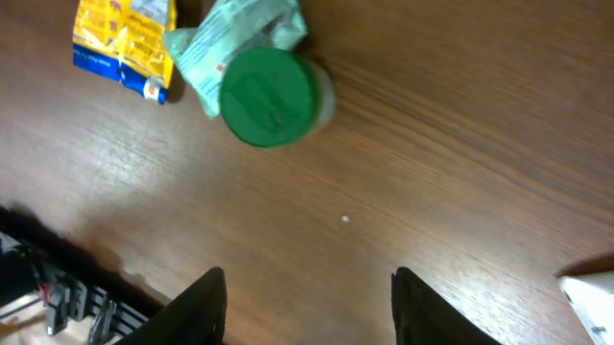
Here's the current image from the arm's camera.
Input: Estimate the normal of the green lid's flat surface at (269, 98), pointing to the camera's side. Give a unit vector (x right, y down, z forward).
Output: (-0.24, 0.23, -0.94)
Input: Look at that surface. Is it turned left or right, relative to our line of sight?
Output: left
